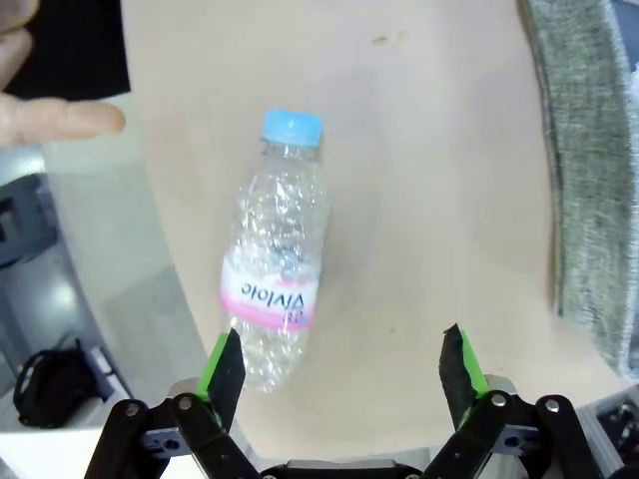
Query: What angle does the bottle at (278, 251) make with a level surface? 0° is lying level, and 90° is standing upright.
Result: 5 degrees.
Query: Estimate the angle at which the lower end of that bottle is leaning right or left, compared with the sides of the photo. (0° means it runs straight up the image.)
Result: 6 degrees left.
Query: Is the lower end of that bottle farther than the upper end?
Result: Yes.
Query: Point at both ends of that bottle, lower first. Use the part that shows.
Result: (266, 391) and (294, 112)
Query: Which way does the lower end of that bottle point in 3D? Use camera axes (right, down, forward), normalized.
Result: (-0.12, 0.97, 0.19)
